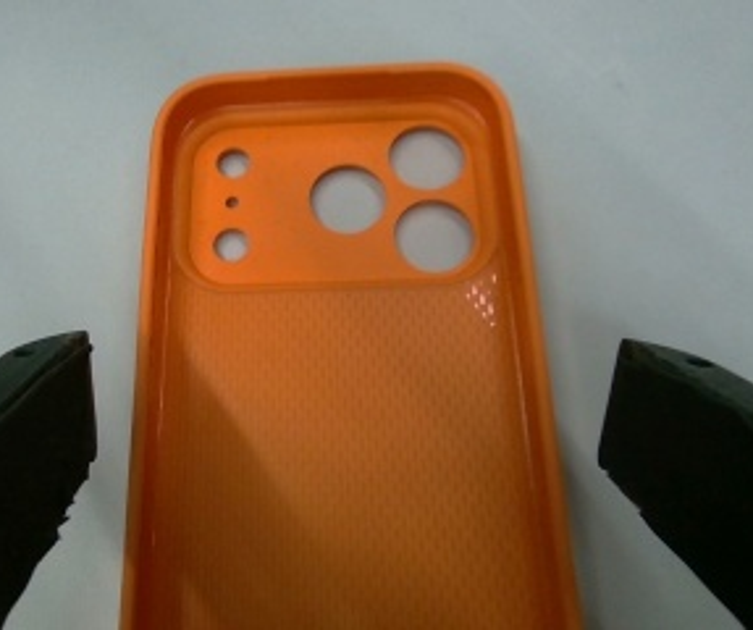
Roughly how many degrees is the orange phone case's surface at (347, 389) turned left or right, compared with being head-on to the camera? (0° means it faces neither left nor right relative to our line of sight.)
right by 1 deg
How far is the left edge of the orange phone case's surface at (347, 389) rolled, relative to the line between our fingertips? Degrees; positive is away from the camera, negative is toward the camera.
5
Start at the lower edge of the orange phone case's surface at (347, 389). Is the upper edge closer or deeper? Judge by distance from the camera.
deeper
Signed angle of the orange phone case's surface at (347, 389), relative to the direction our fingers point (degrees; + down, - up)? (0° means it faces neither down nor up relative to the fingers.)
-36
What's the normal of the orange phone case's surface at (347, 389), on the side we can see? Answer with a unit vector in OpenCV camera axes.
x=0.06, y=-0.31, z=-0.95
